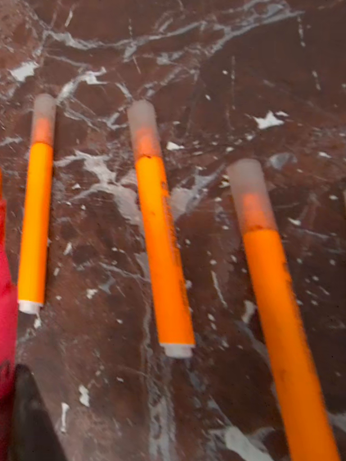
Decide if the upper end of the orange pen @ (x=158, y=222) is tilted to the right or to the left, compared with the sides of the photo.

To the left.

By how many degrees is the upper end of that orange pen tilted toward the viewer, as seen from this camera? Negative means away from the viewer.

-16

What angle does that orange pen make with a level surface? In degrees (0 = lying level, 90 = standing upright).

0°.

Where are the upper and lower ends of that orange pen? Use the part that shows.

(x=139, y=101) and (x=179, y=357)

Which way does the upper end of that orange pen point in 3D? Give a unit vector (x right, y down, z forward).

(-0.12, -0.96, 0.24)

